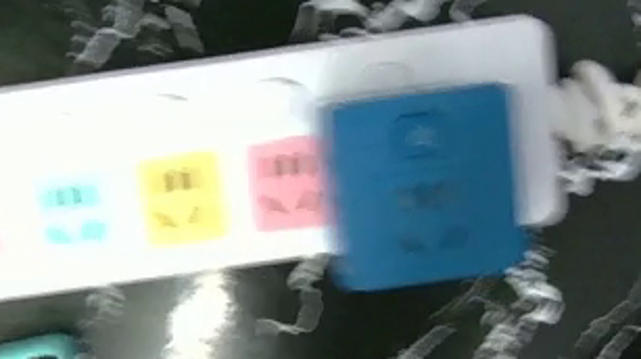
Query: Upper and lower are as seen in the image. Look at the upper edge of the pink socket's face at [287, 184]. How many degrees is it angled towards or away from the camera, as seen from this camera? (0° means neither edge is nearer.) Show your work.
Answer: Normal (right, down, forward): [0.05, 0.11, -0.99]
Result: Towards the camera by 7 degrees
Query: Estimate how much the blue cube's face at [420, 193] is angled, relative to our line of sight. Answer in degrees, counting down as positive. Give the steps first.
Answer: Normal (right, down, forward): [0.02, 0.10, -1.00]
Result: 7
